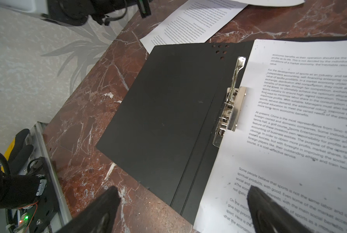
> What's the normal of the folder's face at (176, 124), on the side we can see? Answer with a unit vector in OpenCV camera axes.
(-0.45, -0.42, -0.79)
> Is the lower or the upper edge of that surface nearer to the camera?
Lower
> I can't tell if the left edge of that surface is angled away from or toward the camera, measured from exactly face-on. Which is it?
Away
